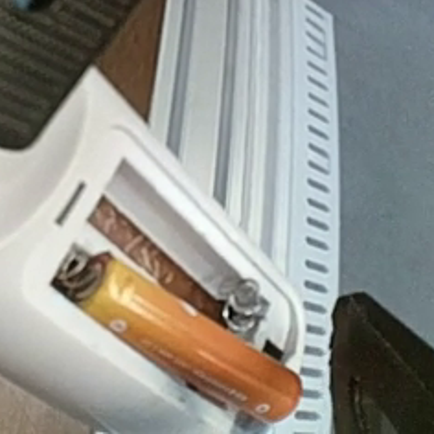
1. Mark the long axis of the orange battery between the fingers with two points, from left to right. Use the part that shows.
(82, 270) and (295, 409)
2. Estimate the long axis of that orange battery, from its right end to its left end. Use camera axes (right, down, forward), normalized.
[-0.68, -0.56, -0.47]
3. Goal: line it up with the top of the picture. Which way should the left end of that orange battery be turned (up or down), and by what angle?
turn it down by 33°
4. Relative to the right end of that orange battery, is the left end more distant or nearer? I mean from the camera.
nearer
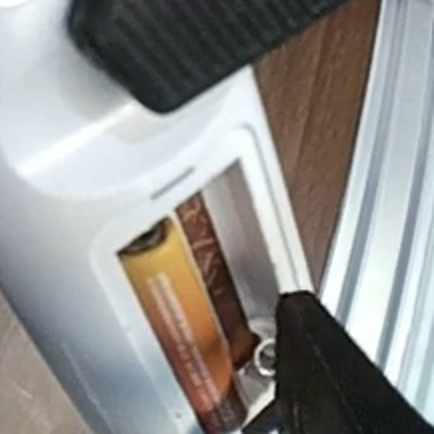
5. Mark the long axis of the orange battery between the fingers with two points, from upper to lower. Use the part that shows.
(145, 227) and (231, 432)
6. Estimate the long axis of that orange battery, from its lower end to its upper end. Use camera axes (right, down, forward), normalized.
[-0.26, -0.76, -0.59]
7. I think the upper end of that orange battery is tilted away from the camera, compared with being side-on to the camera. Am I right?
no
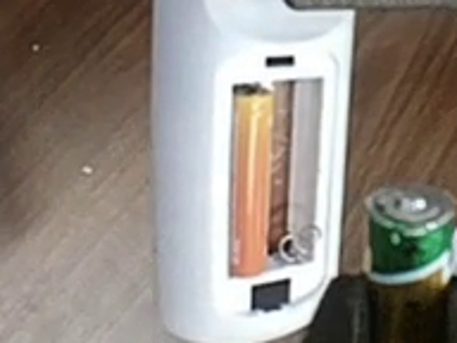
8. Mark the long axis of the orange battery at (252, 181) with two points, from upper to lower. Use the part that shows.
(255, 86) and (249, 275)
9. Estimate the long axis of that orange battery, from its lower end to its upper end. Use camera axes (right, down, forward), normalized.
[0.03, -0.93, -0.37]
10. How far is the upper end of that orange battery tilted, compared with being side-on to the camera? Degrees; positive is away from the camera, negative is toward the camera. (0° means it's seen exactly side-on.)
-23
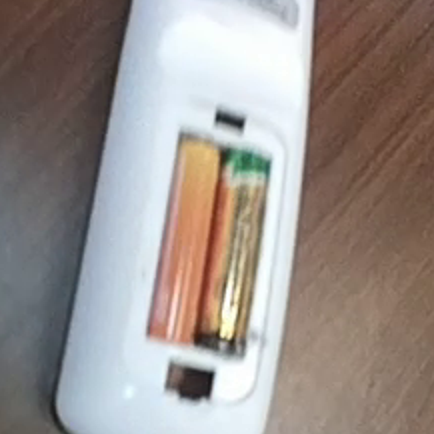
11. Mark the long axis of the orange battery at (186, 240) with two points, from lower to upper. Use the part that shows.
(169, 340) and (201, 139)
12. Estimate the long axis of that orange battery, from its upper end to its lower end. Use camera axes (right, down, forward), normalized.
[-0.15, 0.93, -0.33]
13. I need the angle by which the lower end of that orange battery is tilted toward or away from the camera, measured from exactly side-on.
toward the camera by 17°
